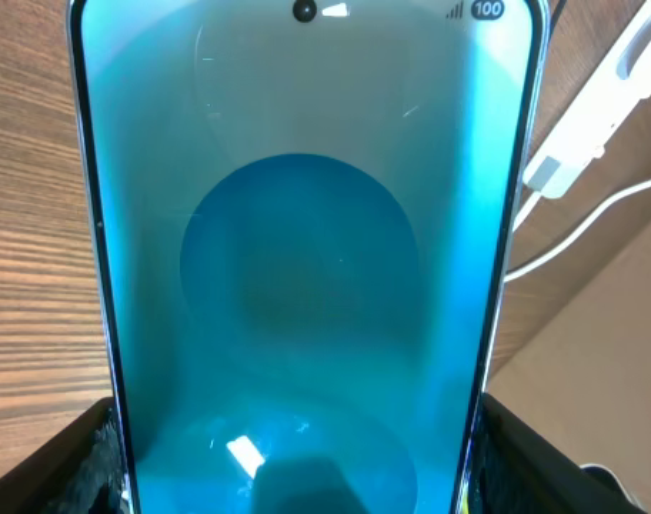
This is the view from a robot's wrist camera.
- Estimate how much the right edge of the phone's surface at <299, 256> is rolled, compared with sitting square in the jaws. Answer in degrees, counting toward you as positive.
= -2
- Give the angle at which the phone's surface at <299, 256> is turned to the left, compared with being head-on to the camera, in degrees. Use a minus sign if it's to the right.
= -2
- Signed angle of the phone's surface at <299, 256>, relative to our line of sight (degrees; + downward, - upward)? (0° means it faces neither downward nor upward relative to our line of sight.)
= 17
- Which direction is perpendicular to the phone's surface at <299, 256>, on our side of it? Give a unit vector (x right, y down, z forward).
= x=0.09, y=0.30, z=-0.95
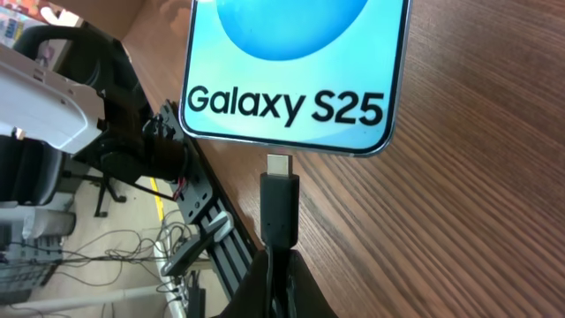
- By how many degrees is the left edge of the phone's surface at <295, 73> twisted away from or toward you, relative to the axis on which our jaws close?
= Away by 20°
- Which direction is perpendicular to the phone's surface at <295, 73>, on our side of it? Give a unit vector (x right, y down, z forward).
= x=-0.33, y=-0.04, z=-0.94
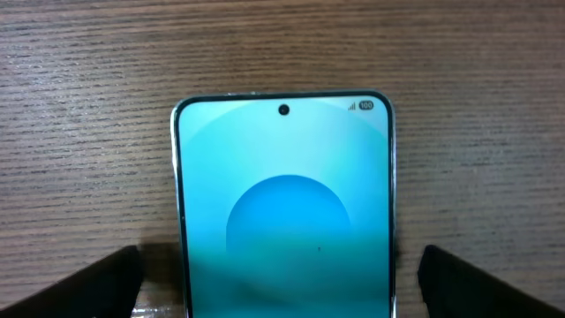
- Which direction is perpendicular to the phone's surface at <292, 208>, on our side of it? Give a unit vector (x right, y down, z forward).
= x=0.03, y=0.04, z=-1.00
